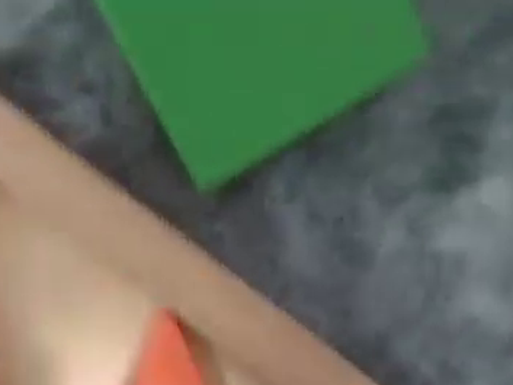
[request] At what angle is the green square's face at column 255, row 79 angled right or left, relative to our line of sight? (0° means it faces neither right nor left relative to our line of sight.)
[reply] 6 degrees right
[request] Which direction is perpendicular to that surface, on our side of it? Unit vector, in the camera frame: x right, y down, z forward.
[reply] [0.11, 0.20, -0.97]
